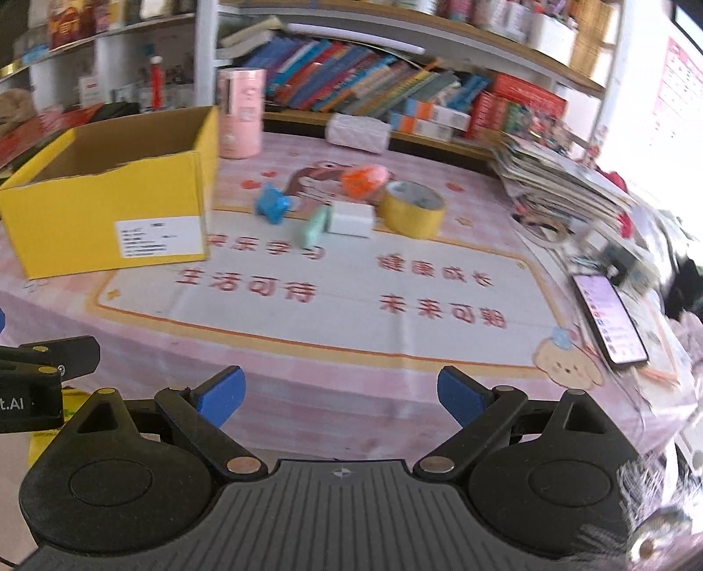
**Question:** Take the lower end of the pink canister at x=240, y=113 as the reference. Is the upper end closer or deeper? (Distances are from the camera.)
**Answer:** Closer.

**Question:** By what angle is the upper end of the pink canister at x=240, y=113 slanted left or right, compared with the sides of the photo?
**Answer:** 1° left.

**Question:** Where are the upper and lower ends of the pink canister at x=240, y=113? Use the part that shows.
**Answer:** x=240, y=67 and x=241, y=159

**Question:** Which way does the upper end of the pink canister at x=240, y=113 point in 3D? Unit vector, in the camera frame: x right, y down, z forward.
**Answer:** [0.12, -0.74, -0.66]

